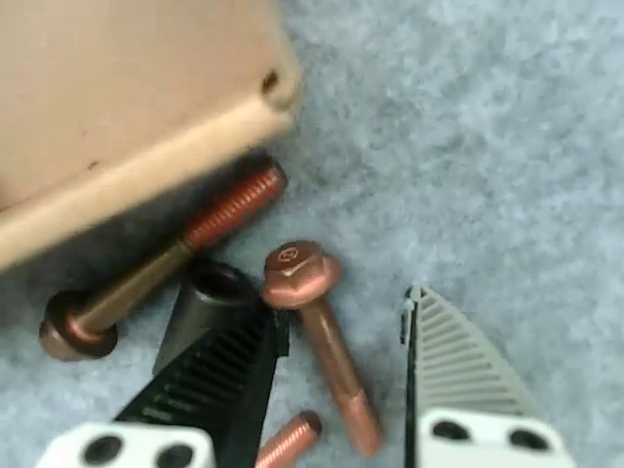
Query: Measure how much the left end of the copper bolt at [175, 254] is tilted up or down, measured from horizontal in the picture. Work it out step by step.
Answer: Ends: left [49, 353]; right [282, 170]
Result: 38 degrees down
